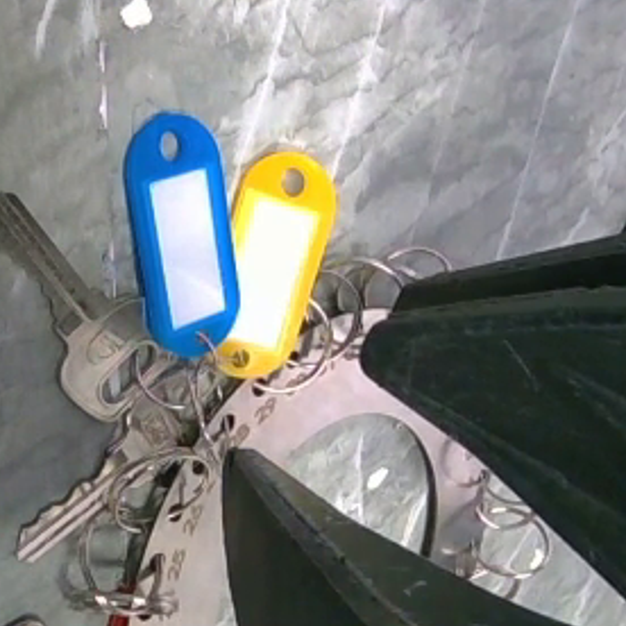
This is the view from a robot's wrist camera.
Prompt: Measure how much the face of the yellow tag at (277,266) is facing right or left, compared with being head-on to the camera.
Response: right by 25°

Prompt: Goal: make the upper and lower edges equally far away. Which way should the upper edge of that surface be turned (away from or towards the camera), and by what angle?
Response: turn it away from the camera by 3°

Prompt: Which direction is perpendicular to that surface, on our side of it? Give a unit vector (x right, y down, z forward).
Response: [0.45, 0.09, -0.89]

